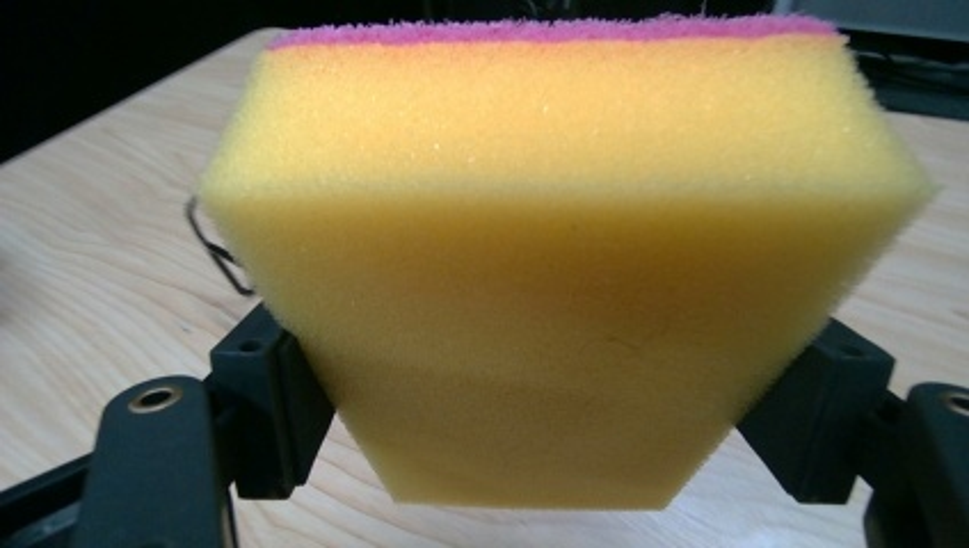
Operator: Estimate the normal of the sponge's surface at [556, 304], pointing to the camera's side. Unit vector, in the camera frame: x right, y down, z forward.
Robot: (-0.07, 0.77, -0.63)
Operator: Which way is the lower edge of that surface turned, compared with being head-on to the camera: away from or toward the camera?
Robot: Away from the camera.
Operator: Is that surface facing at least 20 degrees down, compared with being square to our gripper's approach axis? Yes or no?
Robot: Yes.
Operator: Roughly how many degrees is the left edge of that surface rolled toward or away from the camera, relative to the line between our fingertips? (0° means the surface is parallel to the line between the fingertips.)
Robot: Away from the camera by 4 degrees.
